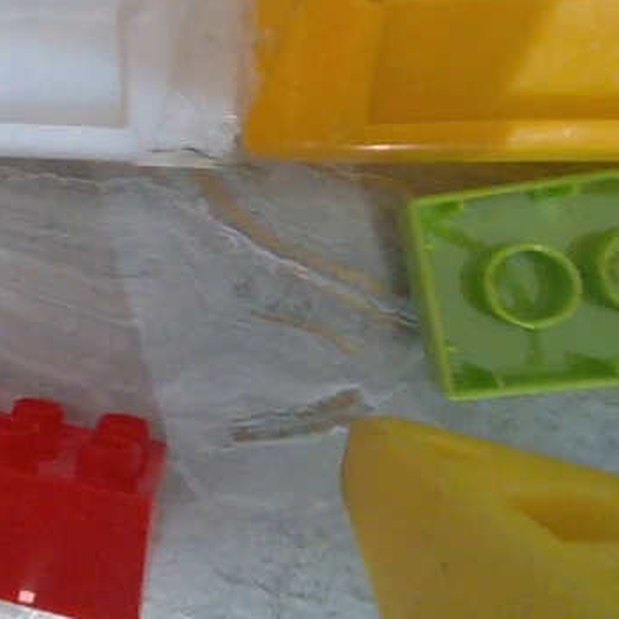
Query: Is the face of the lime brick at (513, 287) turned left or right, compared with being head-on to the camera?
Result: right
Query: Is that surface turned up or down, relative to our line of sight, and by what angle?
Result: 3 deg down
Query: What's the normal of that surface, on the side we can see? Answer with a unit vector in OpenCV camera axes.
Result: (0.13, 0.09, -0.99)
